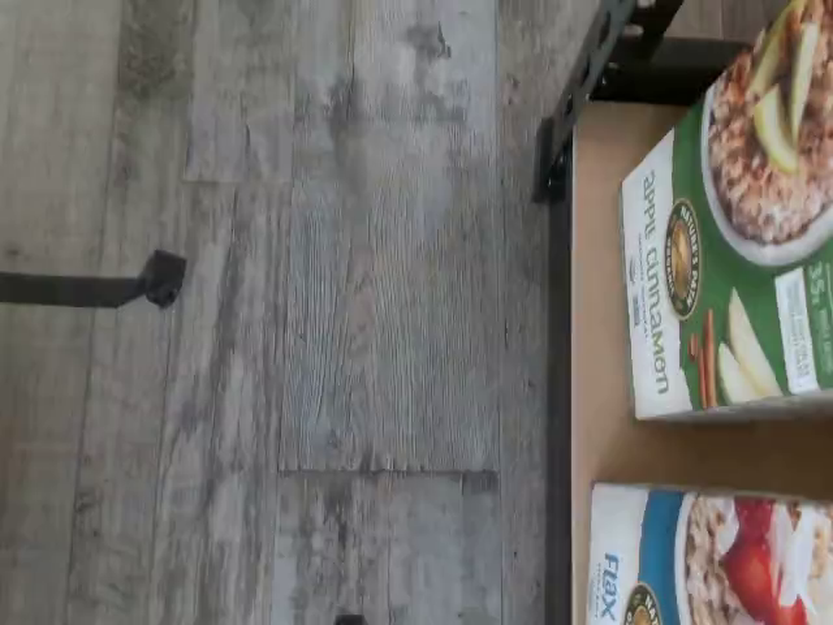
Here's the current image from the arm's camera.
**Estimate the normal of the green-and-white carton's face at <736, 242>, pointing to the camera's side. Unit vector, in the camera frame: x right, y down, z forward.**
[-1.00, 0.00, -0.07]

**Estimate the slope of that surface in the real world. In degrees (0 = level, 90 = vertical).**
87°

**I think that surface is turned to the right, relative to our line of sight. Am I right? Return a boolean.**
false

